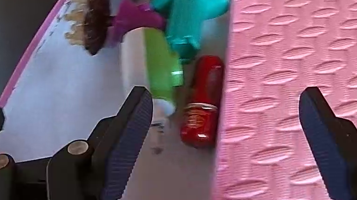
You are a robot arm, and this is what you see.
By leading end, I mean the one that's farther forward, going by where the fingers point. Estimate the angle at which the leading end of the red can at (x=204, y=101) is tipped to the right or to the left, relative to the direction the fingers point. 8° to the right.
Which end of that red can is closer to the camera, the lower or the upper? The lower end.
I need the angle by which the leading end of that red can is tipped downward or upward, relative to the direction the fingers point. 31° upward.
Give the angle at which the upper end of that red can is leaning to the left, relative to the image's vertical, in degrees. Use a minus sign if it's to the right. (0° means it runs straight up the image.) -10
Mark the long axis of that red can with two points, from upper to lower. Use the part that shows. (x=212, y=55) and (x=196, y=147)
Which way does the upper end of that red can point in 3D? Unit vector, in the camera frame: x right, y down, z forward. x=0.21, y=-0.88, z=0.42
